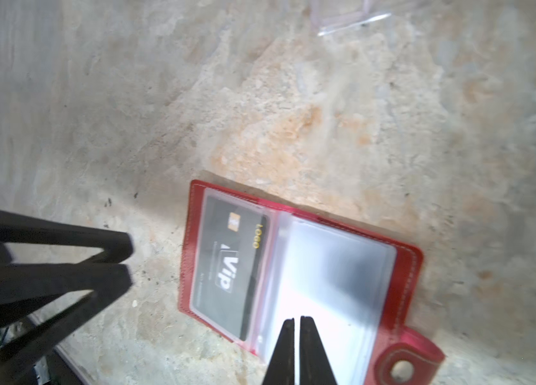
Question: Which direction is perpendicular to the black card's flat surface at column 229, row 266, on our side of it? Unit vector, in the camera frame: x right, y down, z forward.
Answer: (-0.55, 0.00, -0.83)

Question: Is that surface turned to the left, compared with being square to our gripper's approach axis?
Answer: yes

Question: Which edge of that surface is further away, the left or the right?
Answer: the left edge

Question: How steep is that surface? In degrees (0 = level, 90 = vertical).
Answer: 1°

